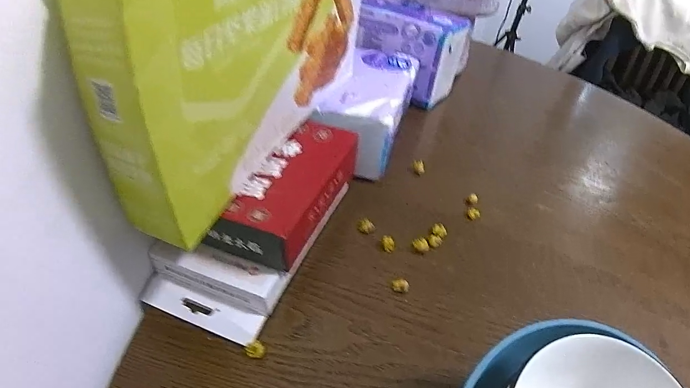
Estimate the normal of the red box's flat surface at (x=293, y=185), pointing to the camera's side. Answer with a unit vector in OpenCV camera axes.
x=-0.01, y=-0.74, z=-0.67

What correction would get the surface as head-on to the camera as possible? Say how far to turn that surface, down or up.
turn it down by 49 degrees

